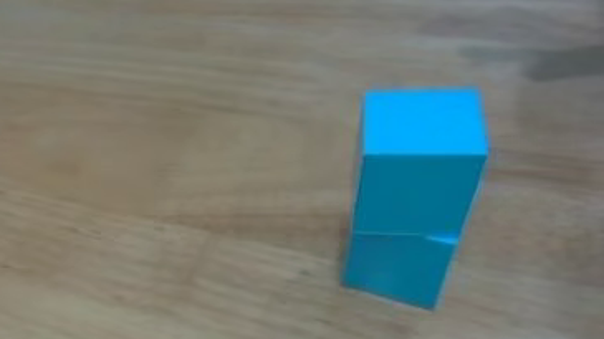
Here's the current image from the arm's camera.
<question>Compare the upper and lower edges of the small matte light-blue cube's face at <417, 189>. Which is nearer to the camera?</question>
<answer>the upper edge</answer>
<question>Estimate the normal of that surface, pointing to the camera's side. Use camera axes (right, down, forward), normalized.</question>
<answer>(-0.06, 0.64, -0.77)</answer>
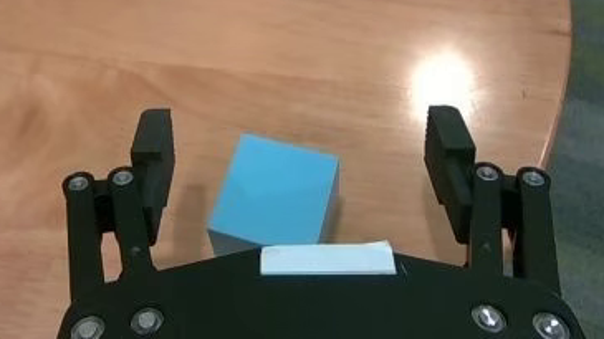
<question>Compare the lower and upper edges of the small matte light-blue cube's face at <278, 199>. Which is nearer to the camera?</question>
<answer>the lower edge</answer>
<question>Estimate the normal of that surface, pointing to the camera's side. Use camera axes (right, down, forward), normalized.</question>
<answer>(-0.04, -0.50, -0.86)</answer>
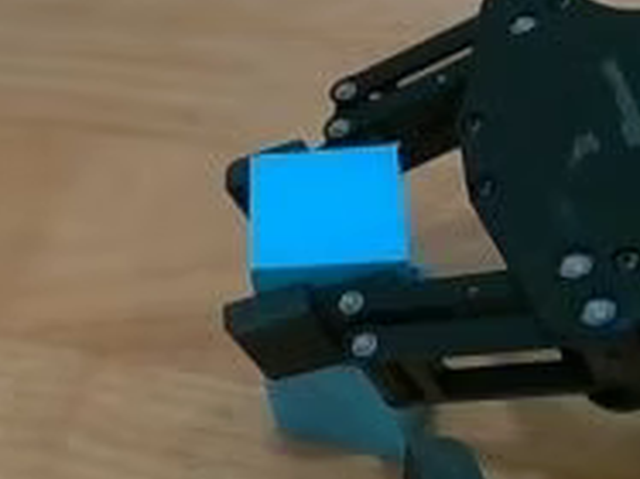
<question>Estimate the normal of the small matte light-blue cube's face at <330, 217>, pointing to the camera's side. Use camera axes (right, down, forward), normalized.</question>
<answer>(-0.14, -0.63, -0.76)</answer>
